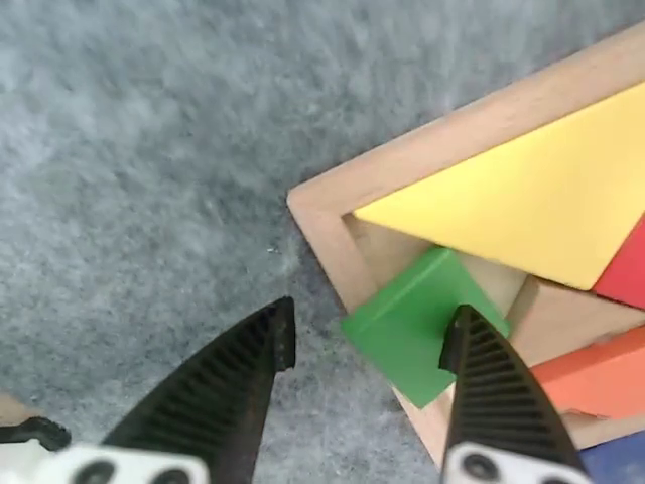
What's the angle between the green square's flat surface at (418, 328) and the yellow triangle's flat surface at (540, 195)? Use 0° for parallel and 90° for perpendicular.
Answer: 14 deg.
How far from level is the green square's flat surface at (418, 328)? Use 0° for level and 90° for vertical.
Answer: 13 deg.
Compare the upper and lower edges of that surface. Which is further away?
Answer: Lower.
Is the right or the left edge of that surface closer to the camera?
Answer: Left.
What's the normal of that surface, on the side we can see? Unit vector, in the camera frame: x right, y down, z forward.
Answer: [0.19, 0.35, -0.92]
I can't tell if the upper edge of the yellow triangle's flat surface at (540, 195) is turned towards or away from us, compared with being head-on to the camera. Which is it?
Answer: Towards.
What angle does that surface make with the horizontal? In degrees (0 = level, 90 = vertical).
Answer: 1 deg.
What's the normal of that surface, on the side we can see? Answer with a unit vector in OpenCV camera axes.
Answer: [-0.04, 0.42, -0.91]
